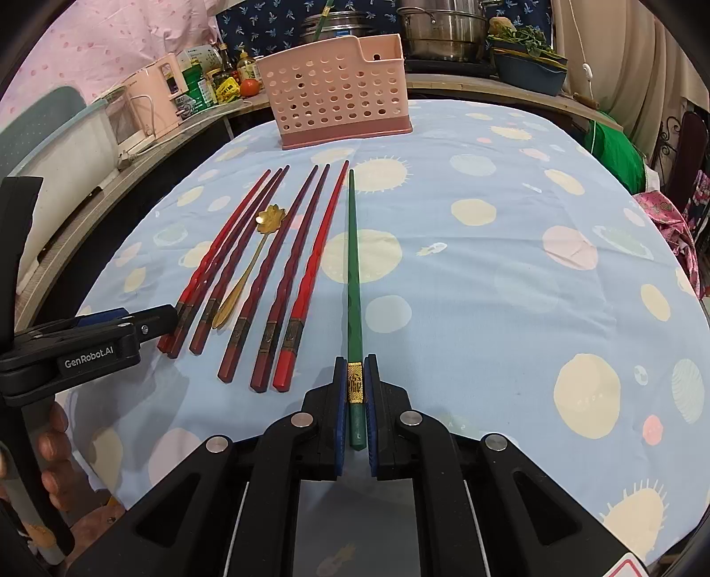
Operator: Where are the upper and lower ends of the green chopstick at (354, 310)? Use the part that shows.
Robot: (351, 169) and (357, 450)
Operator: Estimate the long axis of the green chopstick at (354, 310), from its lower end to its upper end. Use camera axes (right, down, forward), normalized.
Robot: [-0.02, -0.72, 0.69]
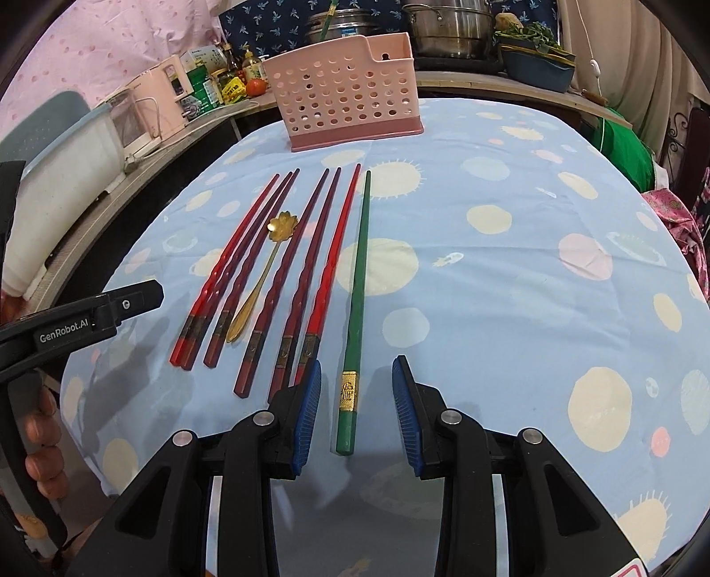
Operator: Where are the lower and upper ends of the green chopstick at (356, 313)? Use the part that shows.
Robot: (343, 455) and (369, 171)
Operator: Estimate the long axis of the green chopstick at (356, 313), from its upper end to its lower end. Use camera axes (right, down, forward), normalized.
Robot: [-0.08, 0.77, -0.64]
